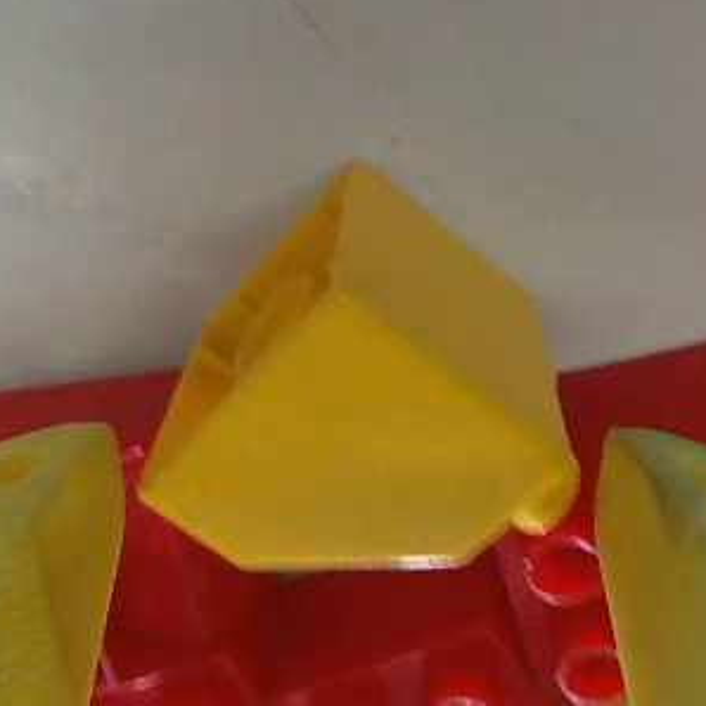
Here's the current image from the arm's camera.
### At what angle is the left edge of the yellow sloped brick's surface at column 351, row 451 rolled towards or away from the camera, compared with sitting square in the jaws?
3° away from the camera.

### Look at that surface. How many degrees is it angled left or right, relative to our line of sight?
4° left.

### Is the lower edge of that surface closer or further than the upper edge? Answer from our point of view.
Further.

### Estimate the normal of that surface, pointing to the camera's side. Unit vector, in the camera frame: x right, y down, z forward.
[-0.05, 0.54, -0.84]

